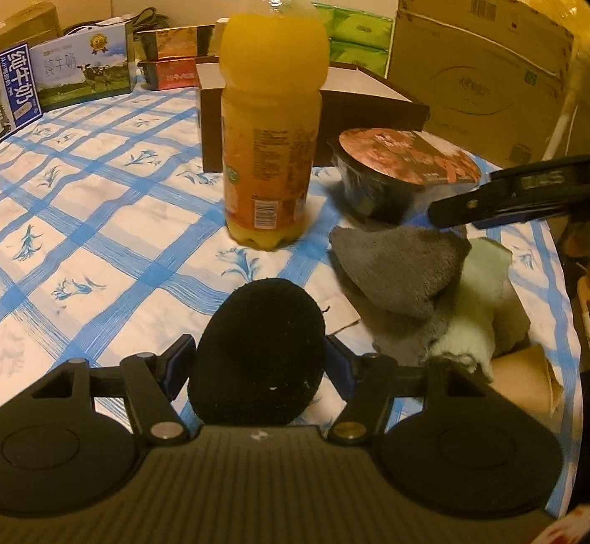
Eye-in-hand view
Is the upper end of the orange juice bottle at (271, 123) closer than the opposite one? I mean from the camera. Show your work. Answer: Ends: upper (280, 0); lower (262, 250)
Axis, lower to upper (right, down, forward): x=0.13, y=-0.69, z=-0.71
Result: Yes
